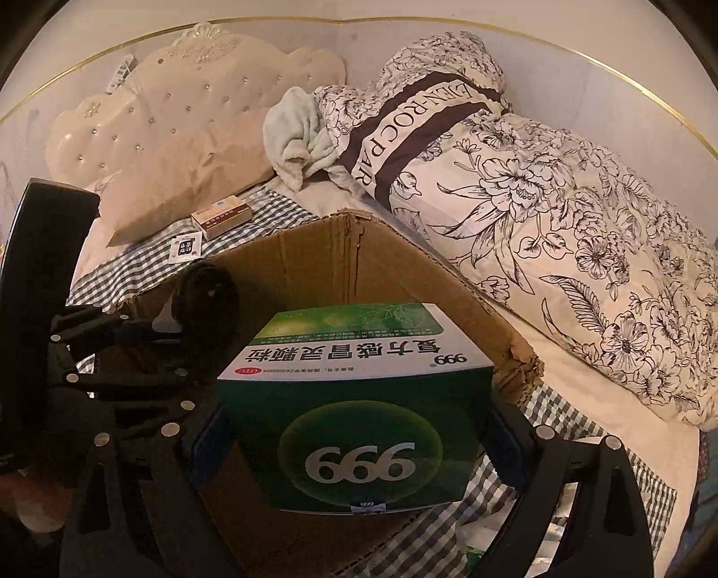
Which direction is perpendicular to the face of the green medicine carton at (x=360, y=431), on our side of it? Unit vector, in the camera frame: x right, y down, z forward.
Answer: [0.00, 0.17, -0.99]
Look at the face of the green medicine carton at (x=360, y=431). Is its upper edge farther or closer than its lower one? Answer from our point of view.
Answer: Closer
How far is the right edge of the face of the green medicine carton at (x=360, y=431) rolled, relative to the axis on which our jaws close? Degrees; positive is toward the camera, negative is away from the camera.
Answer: 0
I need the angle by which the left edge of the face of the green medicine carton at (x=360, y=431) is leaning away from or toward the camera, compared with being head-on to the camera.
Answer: 0 deg
